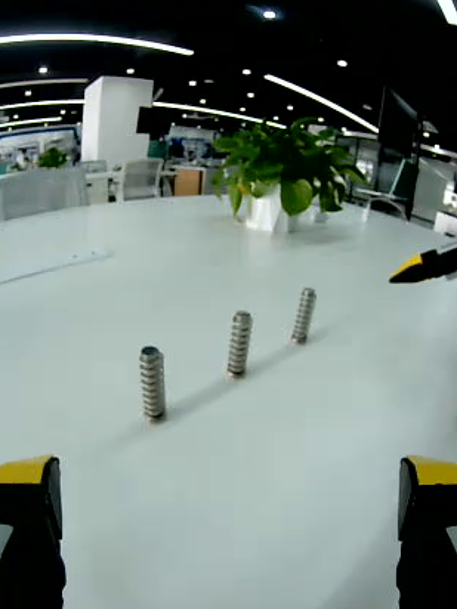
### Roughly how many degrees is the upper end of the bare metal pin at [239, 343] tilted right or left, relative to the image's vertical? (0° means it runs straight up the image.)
Right by 7°

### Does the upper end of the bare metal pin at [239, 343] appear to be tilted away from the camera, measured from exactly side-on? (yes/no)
No

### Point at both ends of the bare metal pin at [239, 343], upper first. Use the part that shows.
[243, 311] and [235, 376]

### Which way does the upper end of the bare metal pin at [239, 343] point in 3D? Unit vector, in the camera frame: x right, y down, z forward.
x=0.08, y=-0.89, z=-0.45

